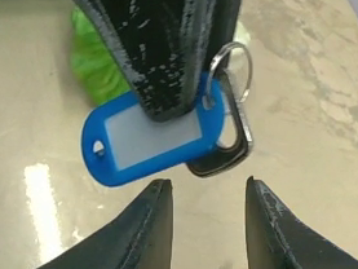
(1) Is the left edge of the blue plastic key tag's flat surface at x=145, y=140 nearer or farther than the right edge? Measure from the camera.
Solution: farther
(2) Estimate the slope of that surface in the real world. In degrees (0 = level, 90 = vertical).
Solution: 61°
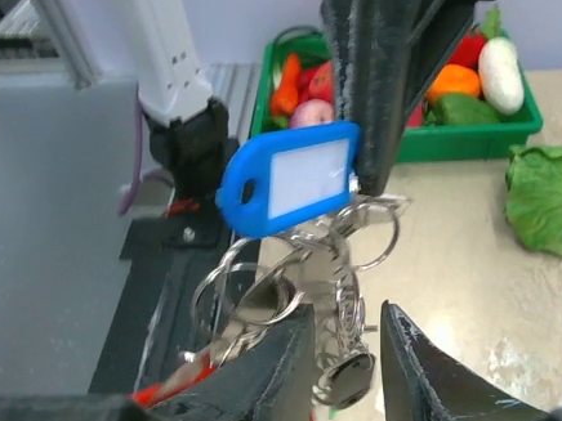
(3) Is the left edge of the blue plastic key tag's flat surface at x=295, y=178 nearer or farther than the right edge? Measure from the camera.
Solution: nearer
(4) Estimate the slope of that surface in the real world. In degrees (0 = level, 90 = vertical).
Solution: 79°
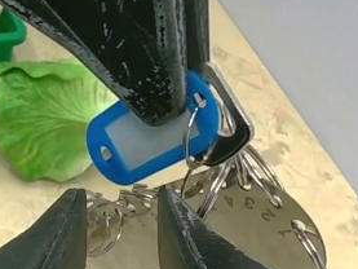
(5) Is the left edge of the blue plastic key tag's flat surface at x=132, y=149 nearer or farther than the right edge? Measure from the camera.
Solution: farther
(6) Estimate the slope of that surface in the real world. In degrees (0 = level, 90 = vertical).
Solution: 74°
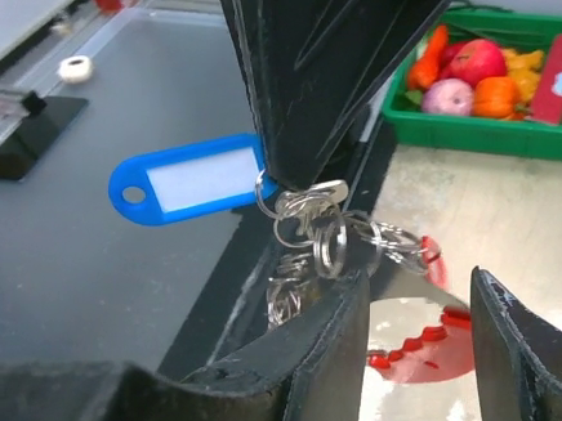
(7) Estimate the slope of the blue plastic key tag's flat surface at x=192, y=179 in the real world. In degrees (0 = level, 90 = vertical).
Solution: 63°
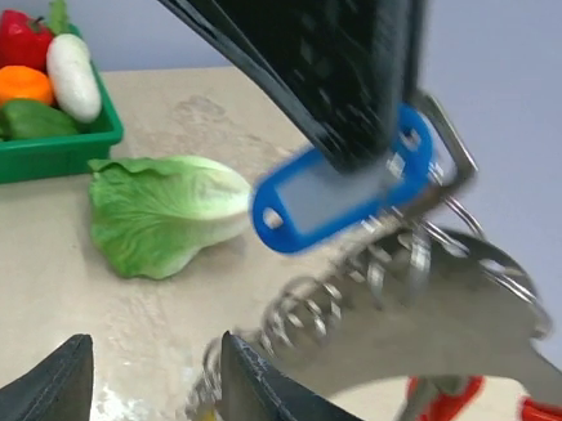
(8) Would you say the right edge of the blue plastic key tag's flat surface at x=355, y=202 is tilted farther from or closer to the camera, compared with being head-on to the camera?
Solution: closer
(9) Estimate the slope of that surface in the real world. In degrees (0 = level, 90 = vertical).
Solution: 73°
